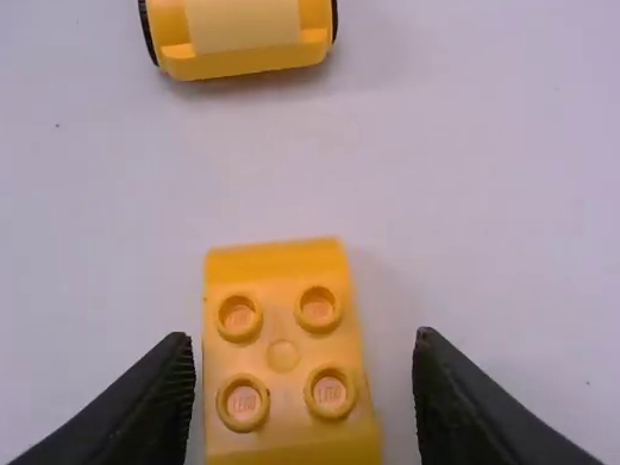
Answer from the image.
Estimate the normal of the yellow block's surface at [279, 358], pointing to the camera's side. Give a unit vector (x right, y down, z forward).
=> [0.04, -0.38, -0.92]
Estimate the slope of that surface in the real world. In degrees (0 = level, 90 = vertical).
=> 5 deg
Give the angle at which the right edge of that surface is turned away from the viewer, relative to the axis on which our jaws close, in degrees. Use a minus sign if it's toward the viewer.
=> 2
